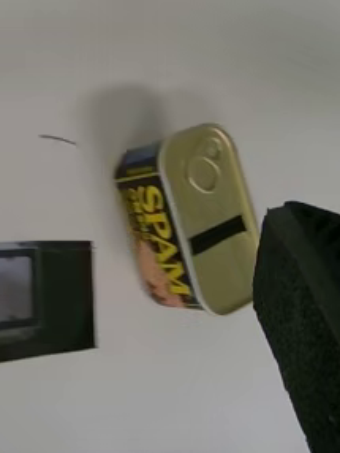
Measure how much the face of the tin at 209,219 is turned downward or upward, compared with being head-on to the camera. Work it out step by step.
Normal (right, down, forward): [0.54, 0.00, -0.84]
Result: Upward by 1 deg.
